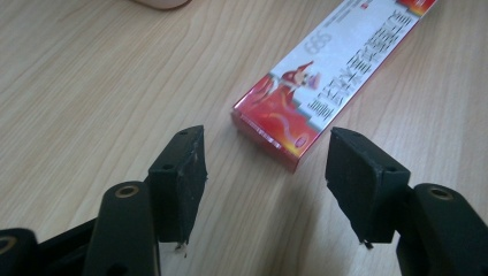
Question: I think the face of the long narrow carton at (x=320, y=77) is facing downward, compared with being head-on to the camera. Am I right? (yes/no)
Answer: no

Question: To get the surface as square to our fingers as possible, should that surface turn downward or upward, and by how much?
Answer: turn it 40° down

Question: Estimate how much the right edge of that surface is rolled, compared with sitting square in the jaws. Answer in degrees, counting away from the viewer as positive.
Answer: -3

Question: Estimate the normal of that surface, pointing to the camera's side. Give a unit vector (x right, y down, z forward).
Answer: x=-0.06, y=-0.38, z=-0.92

